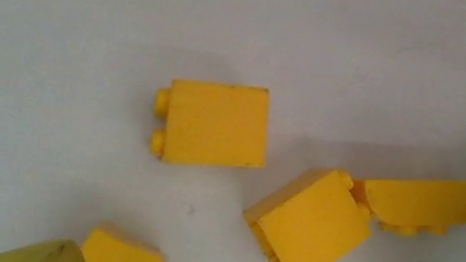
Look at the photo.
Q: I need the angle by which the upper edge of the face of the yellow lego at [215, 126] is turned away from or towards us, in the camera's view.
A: away by 4 degrees
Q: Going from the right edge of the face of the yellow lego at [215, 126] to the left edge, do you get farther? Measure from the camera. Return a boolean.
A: false
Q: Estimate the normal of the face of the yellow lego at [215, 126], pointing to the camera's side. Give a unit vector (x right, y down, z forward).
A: x=0.18, y=-0.06, z=-0.98
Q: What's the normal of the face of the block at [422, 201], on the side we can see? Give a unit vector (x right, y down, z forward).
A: x=0.16, y=-0.05, z=-0.99
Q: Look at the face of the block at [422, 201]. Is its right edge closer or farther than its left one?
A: farther
